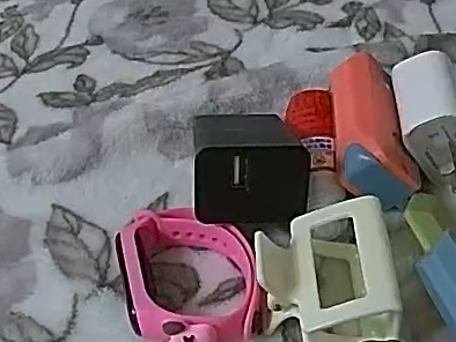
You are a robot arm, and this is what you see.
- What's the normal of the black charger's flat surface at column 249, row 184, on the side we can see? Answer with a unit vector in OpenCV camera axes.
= (0.08, 0.22, -0.97)
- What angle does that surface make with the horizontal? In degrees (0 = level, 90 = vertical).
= 59 degrees
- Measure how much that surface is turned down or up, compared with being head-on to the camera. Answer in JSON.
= {"direction": "down", "degrees": 14}
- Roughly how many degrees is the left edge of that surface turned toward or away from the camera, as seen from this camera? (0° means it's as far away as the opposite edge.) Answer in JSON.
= {"direction": "toward", "degrees": 6}
